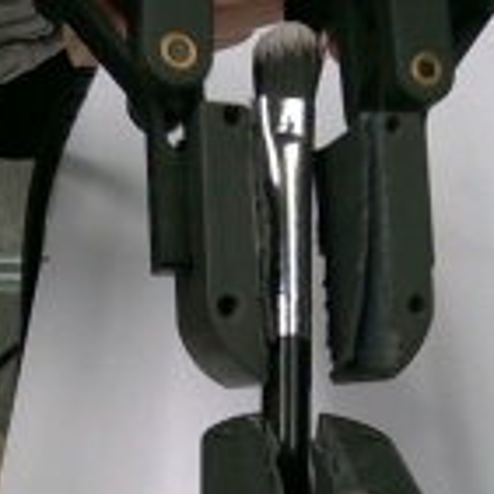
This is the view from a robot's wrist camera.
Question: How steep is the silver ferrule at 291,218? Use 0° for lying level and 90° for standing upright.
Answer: 25 degrees

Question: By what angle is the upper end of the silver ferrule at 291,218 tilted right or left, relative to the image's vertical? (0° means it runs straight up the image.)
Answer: 2 degrees left

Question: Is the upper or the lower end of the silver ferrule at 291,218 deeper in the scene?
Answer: The upper end

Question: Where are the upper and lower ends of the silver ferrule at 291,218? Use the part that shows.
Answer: 287,94 and 294,335

